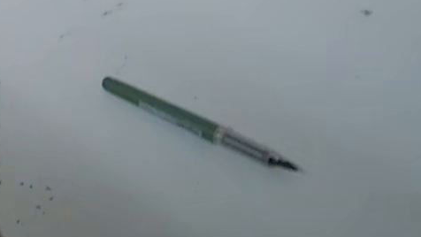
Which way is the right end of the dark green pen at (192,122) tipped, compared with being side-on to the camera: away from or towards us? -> towards us
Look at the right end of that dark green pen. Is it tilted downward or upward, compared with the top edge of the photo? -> downward
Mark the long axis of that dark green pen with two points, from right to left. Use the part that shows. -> (297,170) and (102,81)
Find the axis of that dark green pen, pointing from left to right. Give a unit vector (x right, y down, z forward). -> x=0.91, y=0.33, z=-0.27
